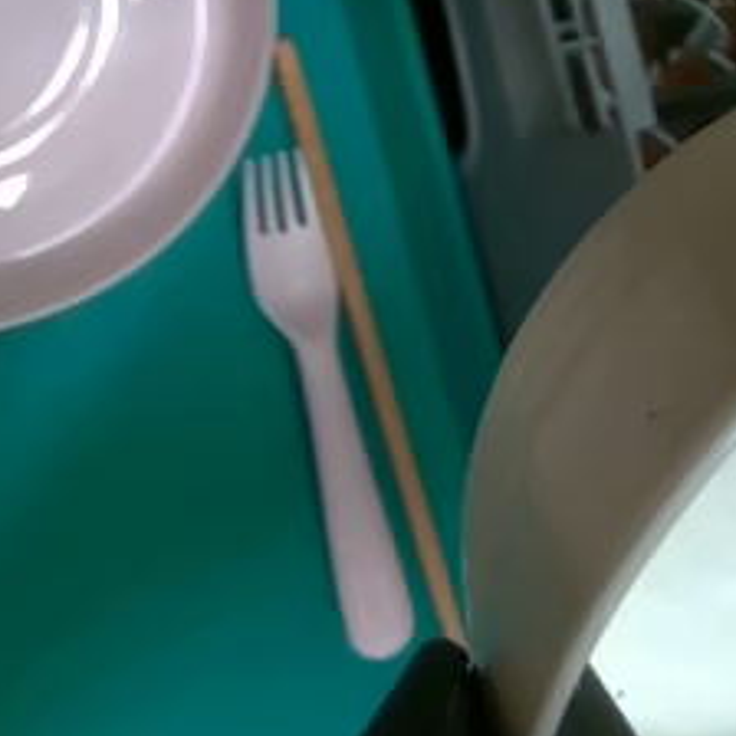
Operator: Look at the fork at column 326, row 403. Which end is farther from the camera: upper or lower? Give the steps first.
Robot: Ends: upper column 266, row 155; lower column 389, row 656
Axis, lower to upper (right, down, forward): (-0.23, -0.96, -0.15)
Result: the lower end
